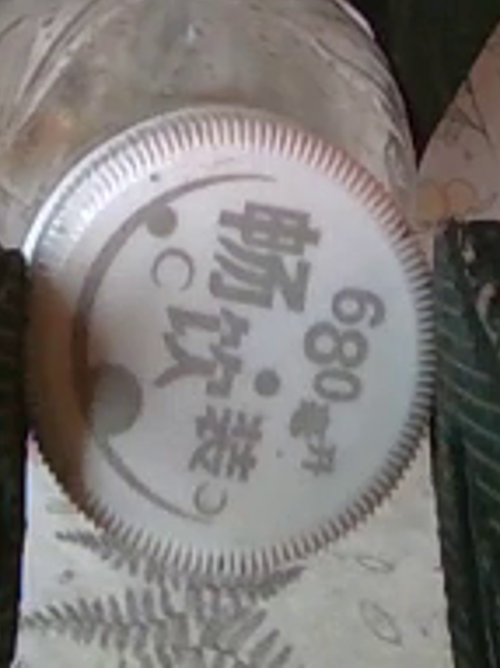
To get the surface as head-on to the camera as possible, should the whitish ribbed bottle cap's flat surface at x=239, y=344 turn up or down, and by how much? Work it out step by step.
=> Normal (right, down, forward): x=0.08, y=0.31, z=-0.95
Result: turn it 18 deg up
